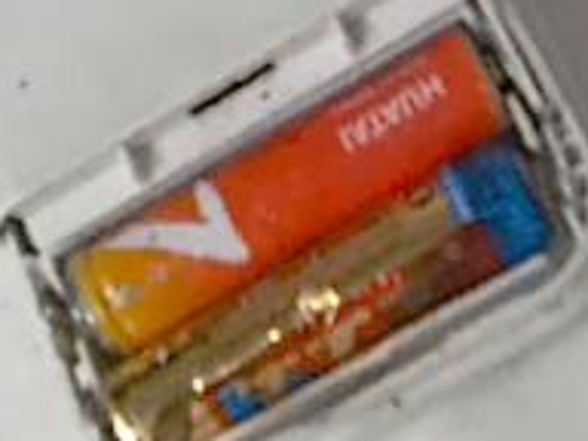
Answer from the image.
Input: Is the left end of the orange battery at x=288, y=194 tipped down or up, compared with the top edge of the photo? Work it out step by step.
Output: Ends: left x=85, y=316; right x=491, y=74
Result: down
